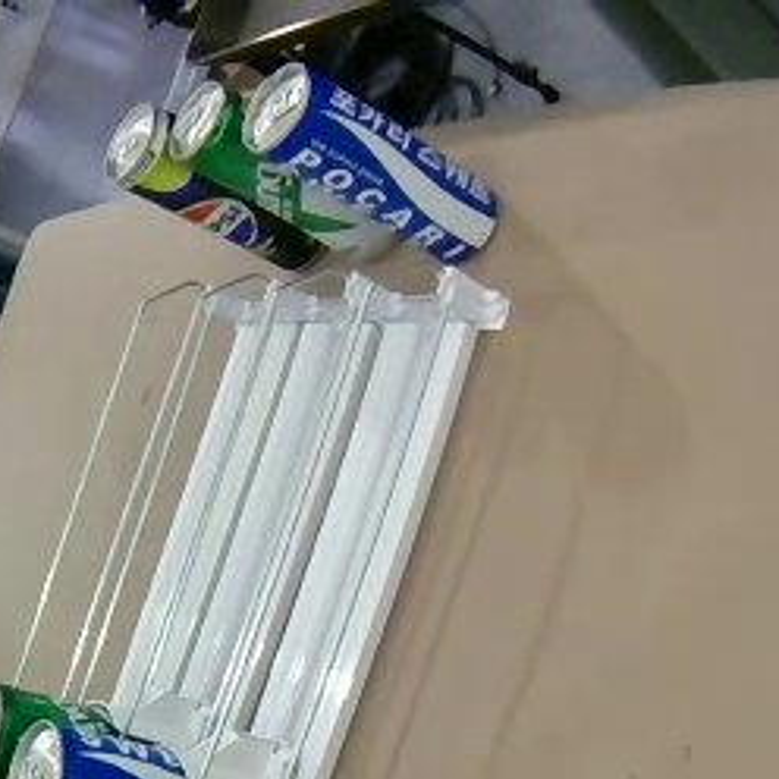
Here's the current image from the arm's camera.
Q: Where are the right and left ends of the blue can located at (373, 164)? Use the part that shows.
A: (490, 236) and (252, 97)
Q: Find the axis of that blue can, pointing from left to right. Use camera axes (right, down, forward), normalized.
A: (0.73, 0.36, 0.58)
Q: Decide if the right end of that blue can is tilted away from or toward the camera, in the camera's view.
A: Away.
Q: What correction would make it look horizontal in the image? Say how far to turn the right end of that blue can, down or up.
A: Turn it up by 30°.
